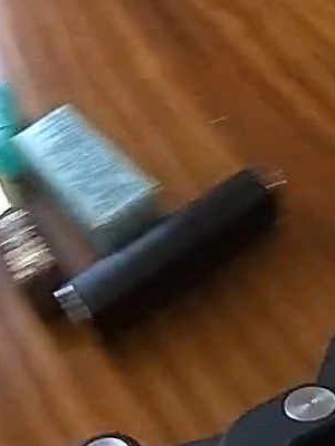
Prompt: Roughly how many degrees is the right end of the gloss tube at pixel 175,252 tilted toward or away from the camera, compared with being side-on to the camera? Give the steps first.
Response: Ends: right 280,180; left 71,325
Axis, left to right (right, down, forward): (0.82, -0.54, 0.18)
Result: away by 10 degrees

